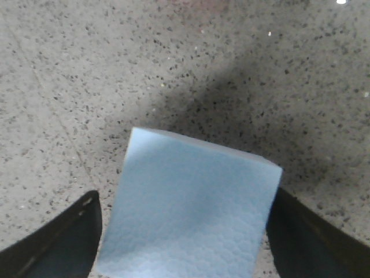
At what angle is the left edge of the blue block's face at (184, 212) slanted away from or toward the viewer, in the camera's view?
9° away from the viewer.
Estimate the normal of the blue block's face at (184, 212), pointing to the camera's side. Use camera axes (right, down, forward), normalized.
[-0.15, -0.02, -0.99]
